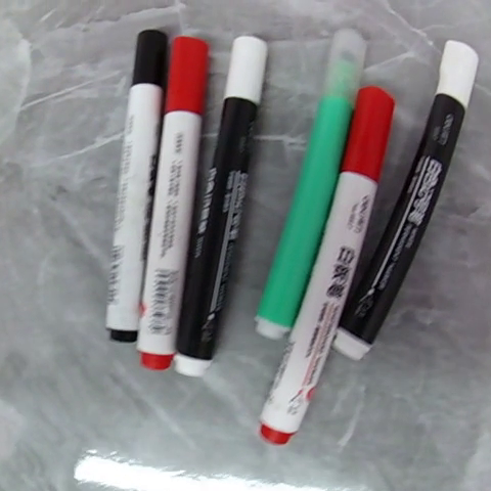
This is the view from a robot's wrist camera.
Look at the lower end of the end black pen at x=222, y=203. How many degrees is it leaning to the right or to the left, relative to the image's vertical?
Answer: 11 deg to the left
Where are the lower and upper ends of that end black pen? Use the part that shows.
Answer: x=185, y=374 and x=252, y=36
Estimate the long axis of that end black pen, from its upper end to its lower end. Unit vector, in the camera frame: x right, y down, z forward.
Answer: (-0.21, 0.98, -0.05)
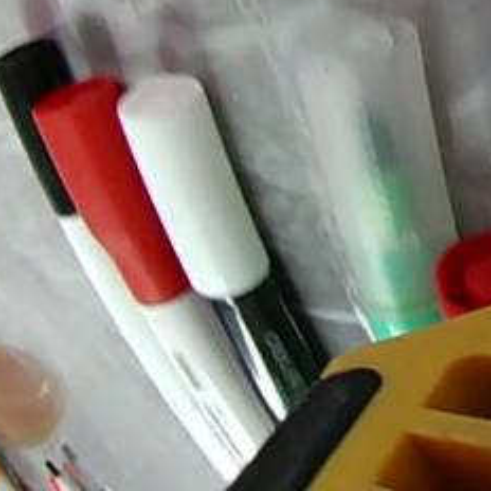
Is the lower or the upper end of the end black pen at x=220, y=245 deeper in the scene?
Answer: the lower end
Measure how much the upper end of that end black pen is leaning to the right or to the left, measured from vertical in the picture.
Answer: 27 deg to the left
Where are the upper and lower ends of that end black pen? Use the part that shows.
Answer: x=147, y=78 and x=310, y=403
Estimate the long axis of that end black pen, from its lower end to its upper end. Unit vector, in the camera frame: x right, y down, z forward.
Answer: (-0.37, -0.81, -0.46)
